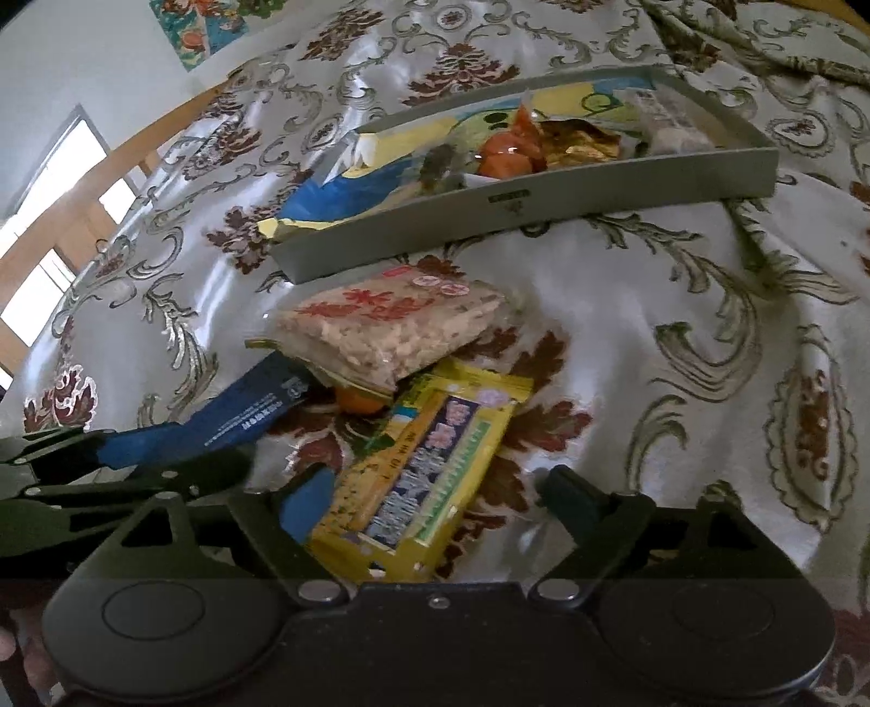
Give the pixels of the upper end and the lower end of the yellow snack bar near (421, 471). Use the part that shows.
(491, 354) and (350, 586)
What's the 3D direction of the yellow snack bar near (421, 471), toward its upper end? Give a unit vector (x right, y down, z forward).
x=0.48, y=-0.69, z=0.54
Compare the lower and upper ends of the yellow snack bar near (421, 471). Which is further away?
Upper.
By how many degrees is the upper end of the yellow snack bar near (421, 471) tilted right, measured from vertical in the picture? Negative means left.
31
